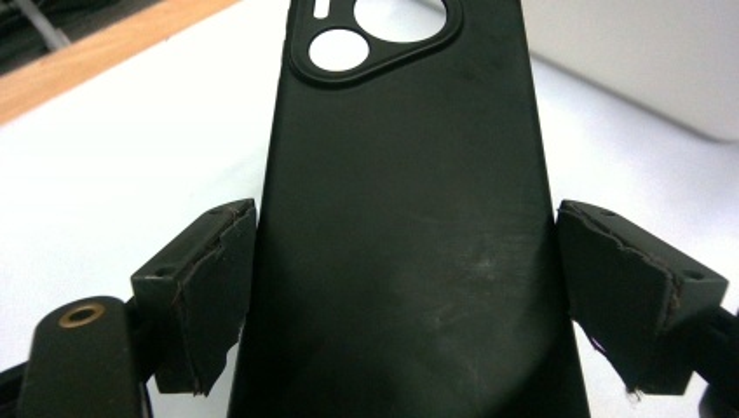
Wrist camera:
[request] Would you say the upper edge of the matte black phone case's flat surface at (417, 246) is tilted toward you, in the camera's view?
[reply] No
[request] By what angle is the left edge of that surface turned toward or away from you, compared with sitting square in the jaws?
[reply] Toward by 1 degree
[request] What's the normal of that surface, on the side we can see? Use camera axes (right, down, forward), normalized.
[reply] x=0.02, y=-0.35, z=-0.94
